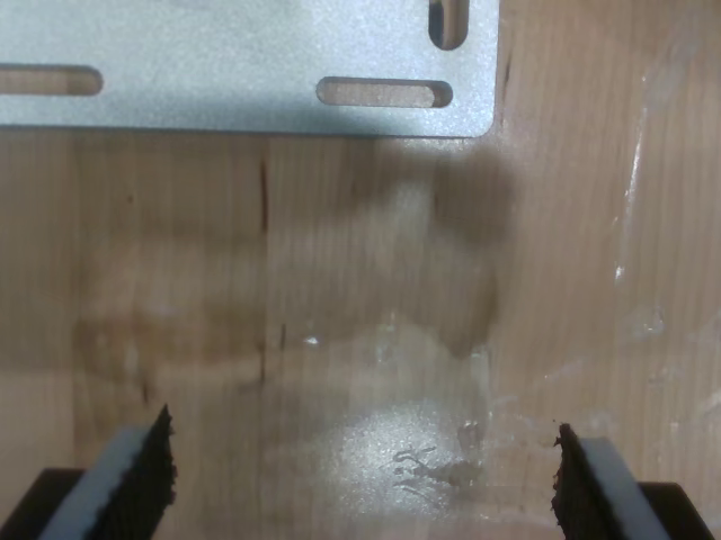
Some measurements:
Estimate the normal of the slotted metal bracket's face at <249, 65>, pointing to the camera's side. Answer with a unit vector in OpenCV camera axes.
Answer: (0.13, 0.20, -0.97)
